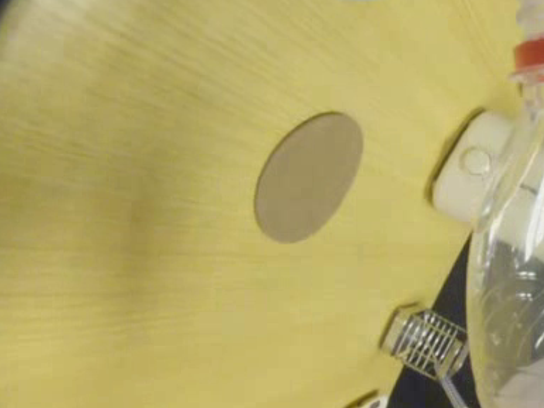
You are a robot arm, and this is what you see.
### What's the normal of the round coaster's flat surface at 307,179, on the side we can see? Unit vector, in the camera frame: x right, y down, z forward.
[0.63, 0.37, -0.68]

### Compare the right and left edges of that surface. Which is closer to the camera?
Left

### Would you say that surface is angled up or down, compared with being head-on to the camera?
Down

